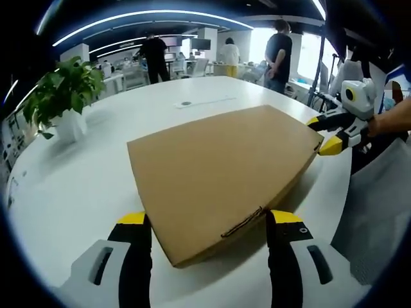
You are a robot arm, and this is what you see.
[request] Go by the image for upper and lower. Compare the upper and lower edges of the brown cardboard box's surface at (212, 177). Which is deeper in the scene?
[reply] Upper
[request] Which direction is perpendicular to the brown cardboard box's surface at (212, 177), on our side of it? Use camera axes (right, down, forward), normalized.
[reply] x=0.01, y=-0.74, z=-0.67
